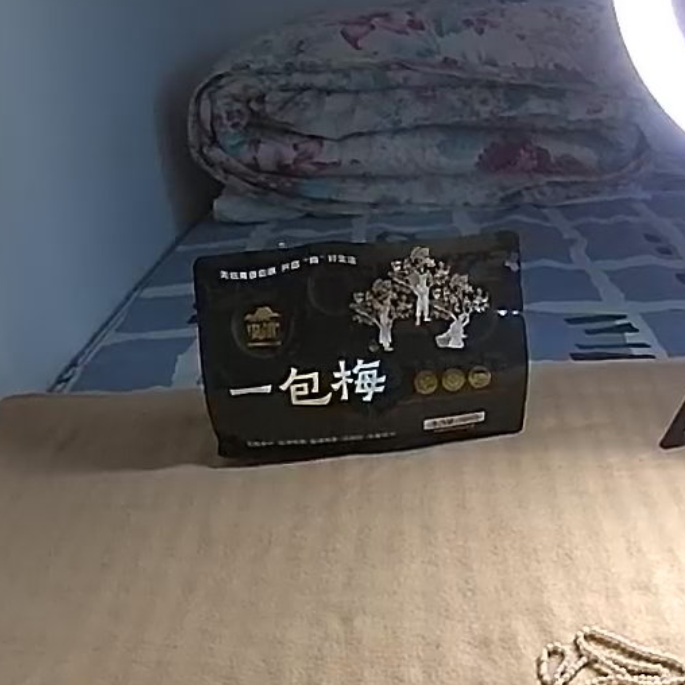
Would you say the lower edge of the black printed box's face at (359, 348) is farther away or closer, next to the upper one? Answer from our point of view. Farther away
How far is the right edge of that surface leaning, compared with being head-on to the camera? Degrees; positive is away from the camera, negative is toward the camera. 4
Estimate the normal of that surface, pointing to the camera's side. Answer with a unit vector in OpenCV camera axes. (0.05, 0.14, -0.99)
